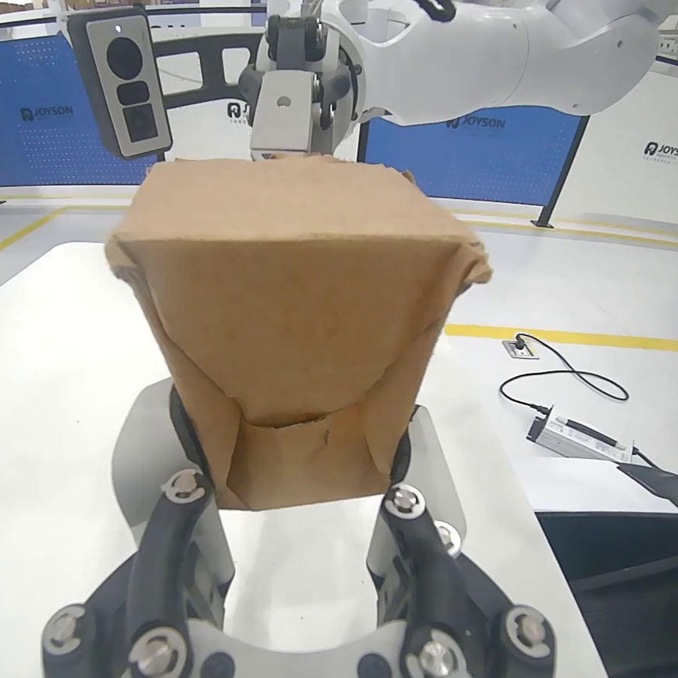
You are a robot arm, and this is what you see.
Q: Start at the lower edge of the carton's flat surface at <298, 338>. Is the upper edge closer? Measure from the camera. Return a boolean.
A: true
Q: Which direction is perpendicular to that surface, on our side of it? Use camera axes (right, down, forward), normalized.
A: [0.18, 0.59, -0.79]
